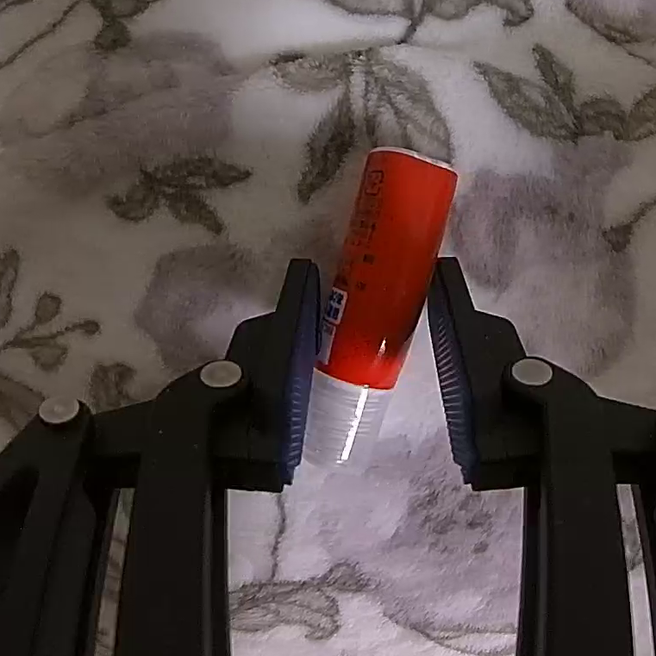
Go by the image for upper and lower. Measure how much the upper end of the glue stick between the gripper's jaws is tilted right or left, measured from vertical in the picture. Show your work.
Ends: upper (x=411, y=151); lower (x=331, y=468)
Result: 14° right
